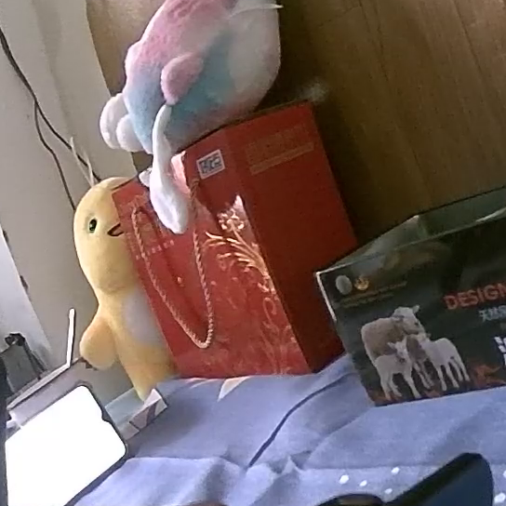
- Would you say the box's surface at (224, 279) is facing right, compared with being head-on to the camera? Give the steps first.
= Normal (right, down, forward): x=-0.72, y=0.34, z=-0.61
Result: nope
